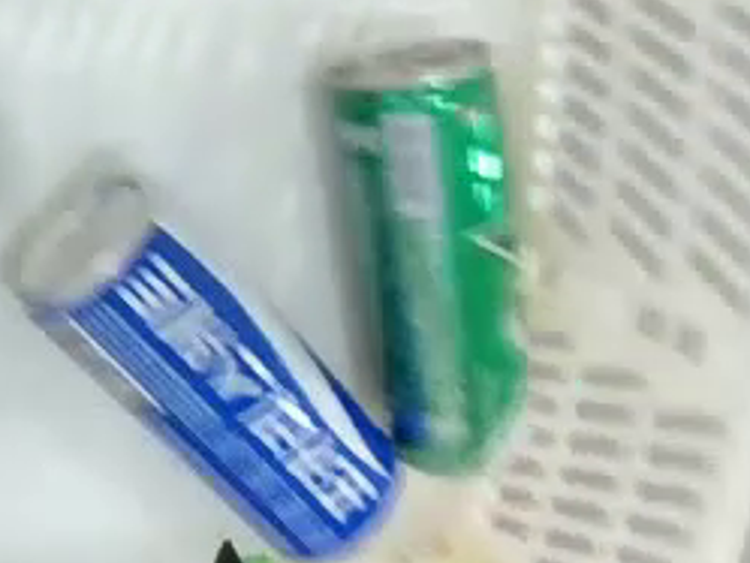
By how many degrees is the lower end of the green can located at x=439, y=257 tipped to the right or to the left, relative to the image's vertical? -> 7 degrees right.
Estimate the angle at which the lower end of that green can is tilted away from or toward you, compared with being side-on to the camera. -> 21 degrees away.
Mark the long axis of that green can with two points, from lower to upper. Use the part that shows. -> x=459, y=471 and x=405, y=44
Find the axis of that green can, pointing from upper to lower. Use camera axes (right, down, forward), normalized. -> x=0.13, y=0.92, z=0.36
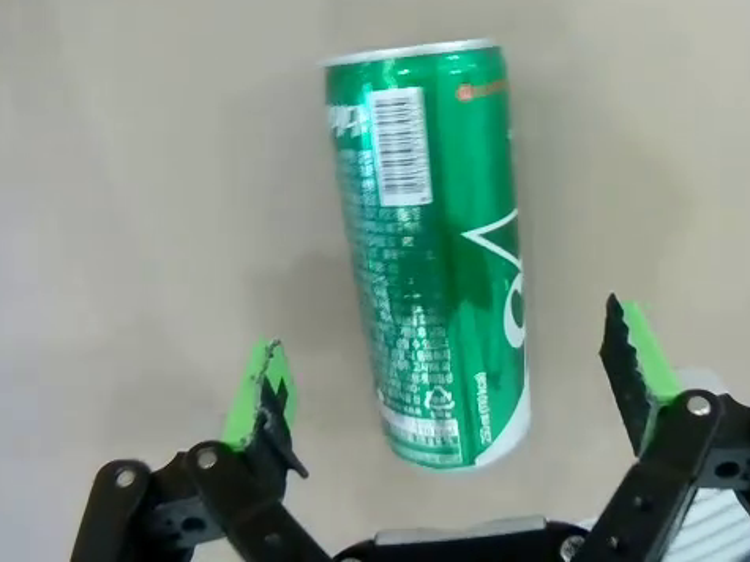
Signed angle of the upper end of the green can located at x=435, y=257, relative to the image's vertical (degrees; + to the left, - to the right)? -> 8
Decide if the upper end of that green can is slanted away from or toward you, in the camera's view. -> Toward.
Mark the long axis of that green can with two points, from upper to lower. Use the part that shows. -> x=406, y=46 and x=464, y=468
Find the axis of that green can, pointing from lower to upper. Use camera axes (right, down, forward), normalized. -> x=-0.16, y=-0.92, z=-0.36
